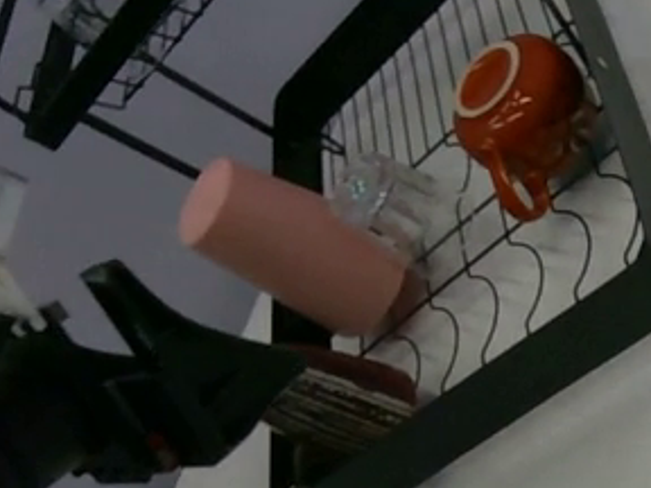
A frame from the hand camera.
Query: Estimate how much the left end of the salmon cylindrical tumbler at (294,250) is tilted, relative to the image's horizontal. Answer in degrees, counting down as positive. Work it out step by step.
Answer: Ends: left (191,188); right (391,309)
Result: -31
